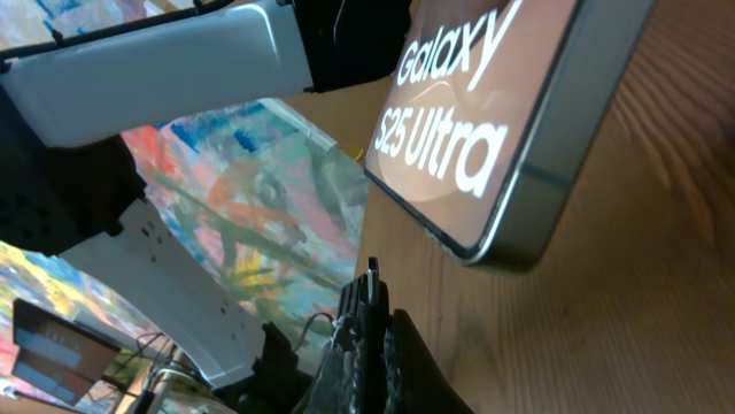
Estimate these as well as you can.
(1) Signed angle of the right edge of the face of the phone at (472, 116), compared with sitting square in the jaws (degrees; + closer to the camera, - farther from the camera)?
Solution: 68
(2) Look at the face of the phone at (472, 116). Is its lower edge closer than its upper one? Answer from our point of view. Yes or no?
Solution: Yes
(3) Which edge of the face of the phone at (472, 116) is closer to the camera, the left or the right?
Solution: The right edge
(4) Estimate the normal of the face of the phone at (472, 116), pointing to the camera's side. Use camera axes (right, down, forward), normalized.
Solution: (-0.93, -0.28, -0.26)
